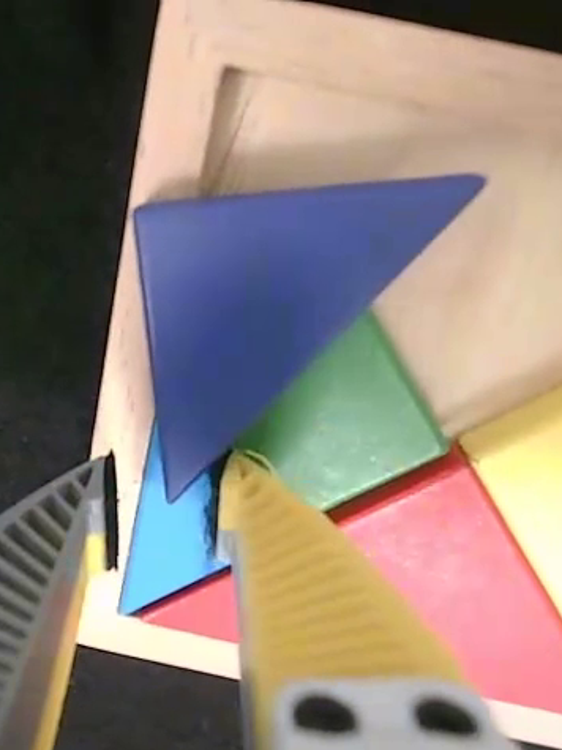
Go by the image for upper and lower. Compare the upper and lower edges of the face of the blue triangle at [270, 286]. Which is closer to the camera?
the upper edge

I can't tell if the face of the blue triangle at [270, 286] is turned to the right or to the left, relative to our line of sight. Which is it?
to the right

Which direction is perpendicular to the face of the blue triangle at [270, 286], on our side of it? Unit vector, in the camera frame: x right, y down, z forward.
x=0.19, y=0.40, z=-0.90

